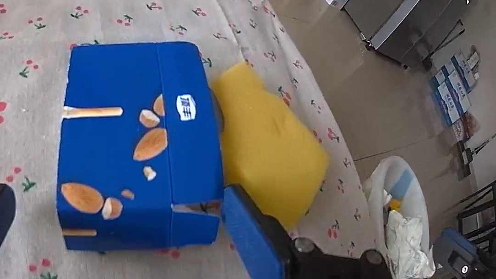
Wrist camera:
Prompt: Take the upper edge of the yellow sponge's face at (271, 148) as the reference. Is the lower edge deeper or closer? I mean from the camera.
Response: Closer

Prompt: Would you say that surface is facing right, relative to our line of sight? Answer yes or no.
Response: Yes

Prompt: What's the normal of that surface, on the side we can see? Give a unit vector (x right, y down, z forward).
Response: x=0.55, y=-0.39, z=-0.74

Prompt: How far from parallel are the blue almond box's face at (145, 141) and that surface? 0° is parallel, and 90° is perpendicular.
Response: 14 degrees

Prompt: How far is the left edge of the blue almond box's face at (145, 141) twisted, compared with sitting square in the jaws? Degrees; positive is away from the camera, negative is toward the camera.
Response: 5

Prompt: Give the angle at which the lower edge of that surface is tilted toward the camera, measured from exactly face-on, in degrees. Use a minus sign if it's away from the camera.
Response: 25

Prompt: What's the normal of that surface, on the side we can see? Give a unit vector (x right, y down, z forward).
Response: x=0.32, y=-0.42, z=-0.85

